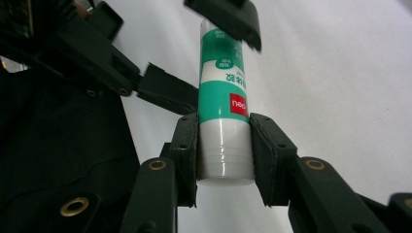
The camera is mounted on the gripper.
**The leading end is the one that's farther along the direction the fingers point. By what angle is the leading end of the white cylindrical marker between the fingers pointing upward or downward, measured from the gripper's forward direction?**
46° upward

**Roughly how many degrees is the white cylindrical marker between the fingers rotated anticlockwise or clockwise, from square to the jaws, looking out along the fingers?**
0°

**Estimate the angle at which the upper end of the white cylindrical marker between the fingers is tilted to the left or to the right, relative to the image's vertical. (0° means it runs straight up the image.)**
2° to the left

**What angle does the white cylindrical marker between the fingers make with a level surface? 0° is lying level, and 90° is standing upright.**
13°

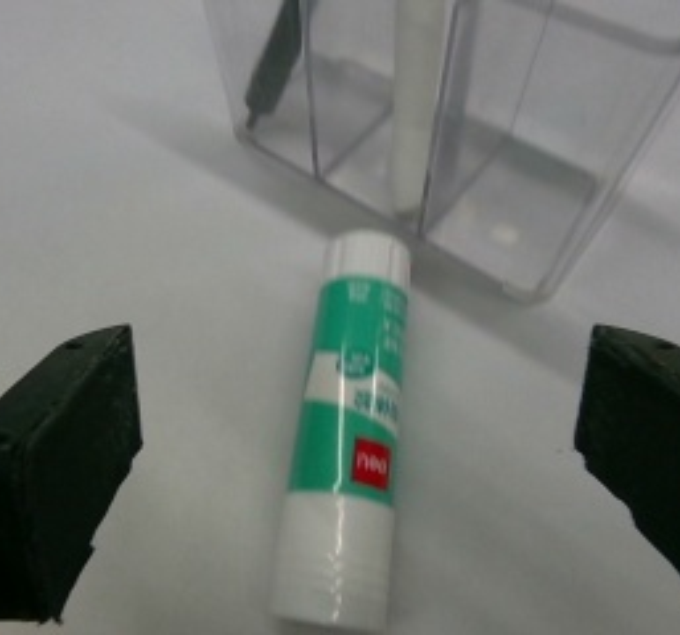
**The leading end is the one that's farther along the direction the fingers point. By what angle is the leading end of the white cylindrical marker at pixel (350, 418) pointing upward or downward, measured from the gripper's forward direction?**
44° upward

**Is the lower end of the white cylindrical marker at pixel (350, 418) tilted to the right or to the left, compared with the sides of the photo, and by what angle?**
7° to the left

